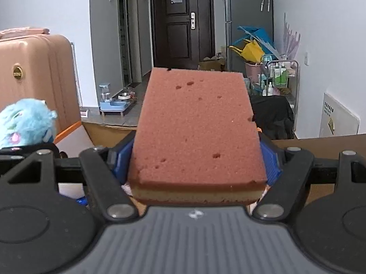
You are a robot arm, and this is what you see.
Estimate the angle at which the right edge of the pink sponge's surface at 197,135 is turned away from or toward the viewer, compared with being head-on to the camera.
5 deg away from the viewer

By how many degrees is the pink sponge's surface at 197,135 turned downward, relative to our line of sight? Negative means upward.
-42

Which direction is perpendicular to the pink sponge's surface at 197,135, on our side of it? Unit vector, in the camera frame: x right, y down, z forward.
(0.03, -0.66, -0.75)

